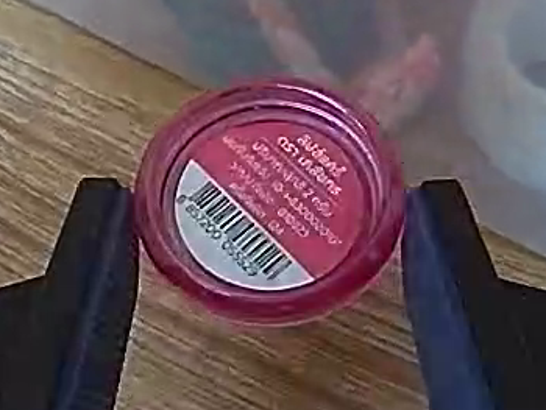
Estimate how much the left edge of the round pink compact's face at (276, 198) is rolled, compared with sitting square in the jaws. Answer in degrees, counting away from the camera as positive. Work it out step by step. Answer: Normal (right, down, forward): (-0.04, -0.39, -0.92)
Line between the fingertips: (1.00, 0.00, 0.01)
Result: 3
